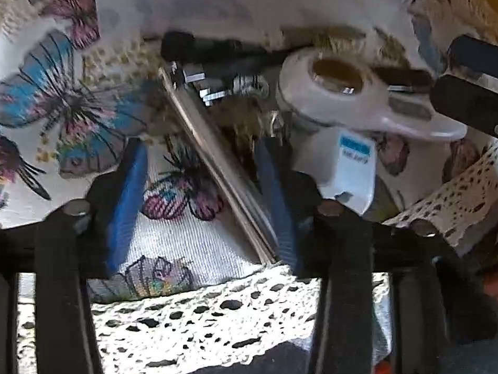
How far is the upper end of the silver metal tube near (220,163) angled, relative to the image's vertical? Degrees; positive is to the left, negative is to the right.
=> 31
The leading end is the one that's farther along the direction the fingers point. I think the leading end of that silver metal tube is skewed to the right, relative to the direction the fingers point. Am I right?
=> No
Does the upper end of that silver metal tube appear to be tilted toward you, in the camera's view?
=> No
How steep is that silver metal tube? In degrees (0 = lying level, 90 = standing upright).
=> 2°
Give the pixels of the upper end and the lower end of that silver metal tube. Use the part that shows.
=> (163,64) and (279,260)
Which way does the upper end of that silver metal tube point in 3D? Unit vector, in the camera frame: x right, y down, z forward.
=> [-0.51, -0.84, 0.15]
